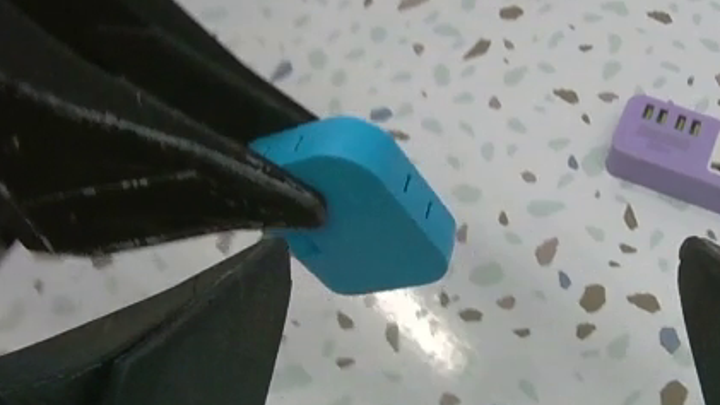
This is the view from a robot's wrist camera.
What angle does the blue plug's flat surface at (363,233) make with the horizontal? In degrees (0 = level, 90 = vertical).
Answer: 76°
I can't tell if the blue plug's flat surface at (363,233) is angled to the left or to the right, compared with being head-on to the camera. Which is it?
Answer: left
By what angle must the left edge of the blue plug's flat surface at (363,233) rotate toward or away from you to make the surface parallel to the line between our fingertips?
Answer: turn it 6° toward me
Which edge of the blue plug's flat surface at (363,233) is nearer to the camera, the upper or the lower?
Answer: upper
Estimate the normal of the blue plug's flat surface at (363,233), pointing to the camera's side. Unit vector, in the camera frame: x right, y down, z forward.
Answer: (-0.23, 0.73, -0.65)
